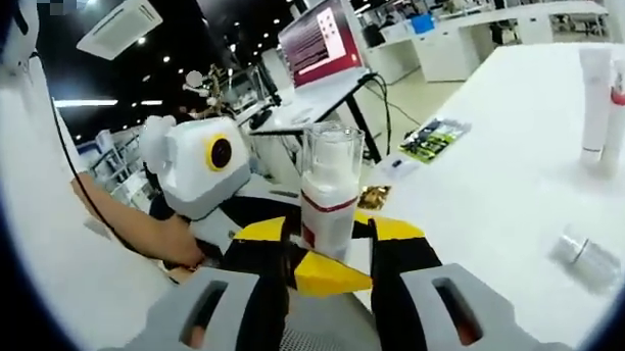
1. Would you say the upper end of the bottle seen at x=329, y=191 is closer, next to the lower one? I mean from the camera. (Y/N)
Y
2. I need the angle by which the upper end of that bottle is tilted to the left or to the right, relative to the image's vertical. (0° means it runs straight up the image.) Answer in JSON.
{"direction": "right", "degrees": 5}
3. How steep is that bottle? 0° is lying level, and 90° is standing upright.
60°.
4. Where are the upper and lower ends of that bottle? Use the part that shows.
x=334, y=122 and x=323, y=259
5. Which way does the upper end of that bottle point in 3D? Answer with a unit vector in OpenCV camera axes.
(0.04, -0.89, -0.45)
